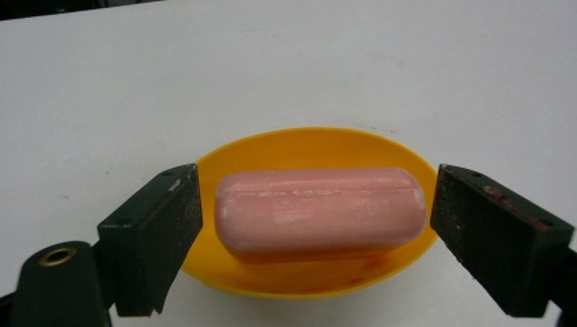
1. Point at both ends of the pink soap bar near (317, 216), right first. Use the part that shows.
(425, 206) and (215, 224)
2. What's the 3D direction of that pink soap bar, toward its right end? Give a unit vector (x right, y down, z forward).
[0.99, -0.07, 0.07]
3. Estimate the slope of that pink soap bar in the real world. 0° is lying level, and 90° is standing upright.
1°
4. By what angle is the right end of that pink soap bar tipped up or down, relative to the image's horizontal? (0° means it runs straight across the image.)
Up by 5°
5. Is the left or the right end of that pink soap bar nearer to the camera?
Left
